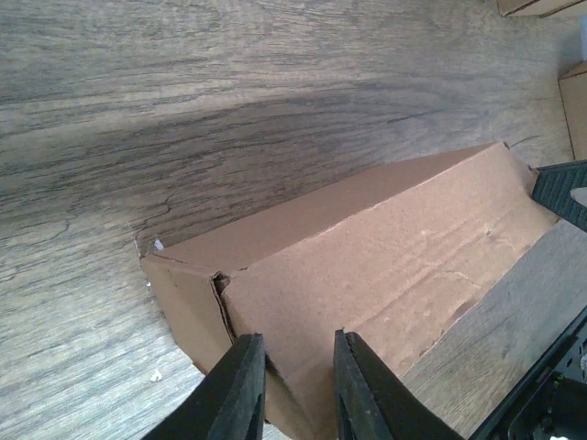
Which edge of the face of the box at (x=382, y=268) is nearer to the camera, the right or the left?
Left.

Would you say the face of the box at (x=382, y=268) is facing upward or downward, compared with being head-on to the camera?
Up.

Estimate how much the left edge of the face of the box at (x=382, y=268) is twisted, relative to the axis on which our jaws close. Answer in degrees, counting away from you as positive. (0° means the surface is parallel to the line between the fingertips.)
-22

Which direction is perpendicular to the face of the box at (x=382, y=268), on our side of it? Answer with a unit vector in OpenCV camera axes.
x=0.36, y=-0.47, z=-0.81

